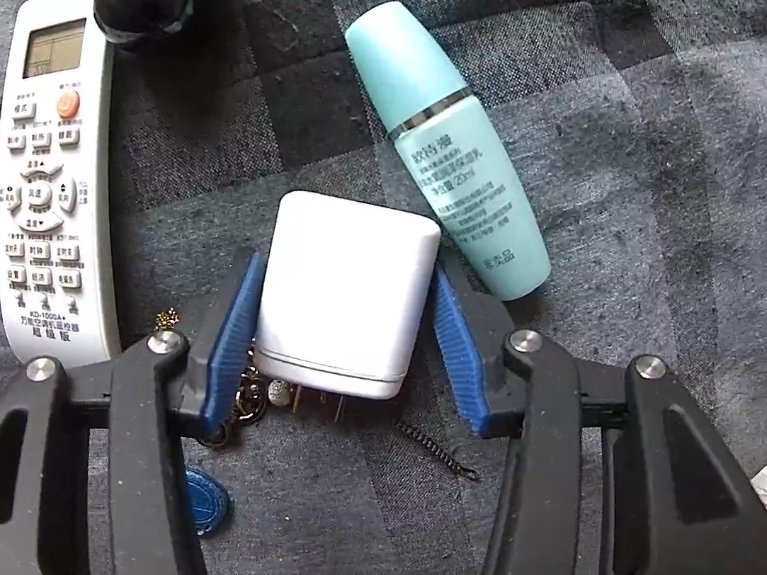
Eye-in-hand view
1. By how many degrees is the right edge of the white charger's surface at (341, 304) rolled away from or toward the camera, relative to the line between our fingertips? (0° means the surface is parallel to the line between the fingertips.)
2° toward.
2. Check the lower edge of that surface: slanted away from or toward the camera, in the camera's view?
Away.
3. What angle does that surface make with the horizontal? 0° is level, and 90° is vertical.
2°.
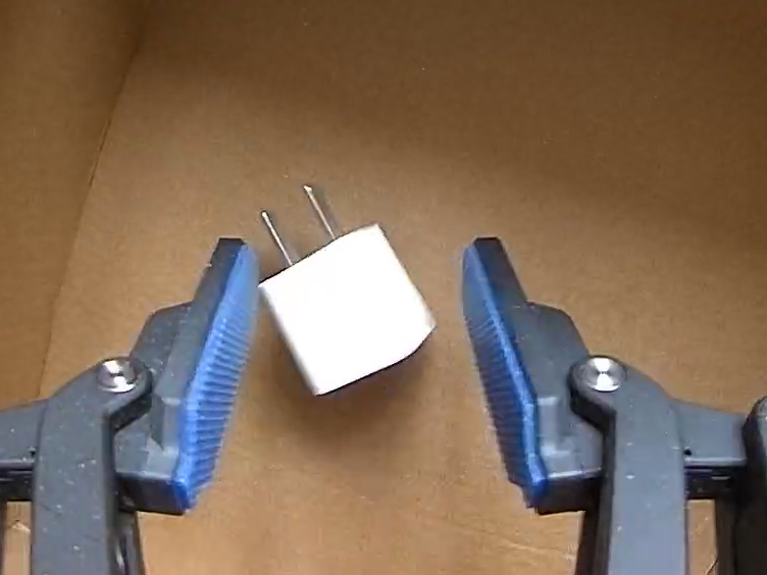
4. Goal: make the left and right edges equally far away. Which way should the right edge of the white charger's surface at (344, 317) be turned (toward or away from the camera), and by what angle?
Turn it 5° away from the camera.
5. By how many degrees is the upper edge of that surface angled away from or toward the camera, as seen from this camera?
3° toward.
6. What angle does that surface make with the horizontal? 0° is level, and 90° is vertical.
11°.
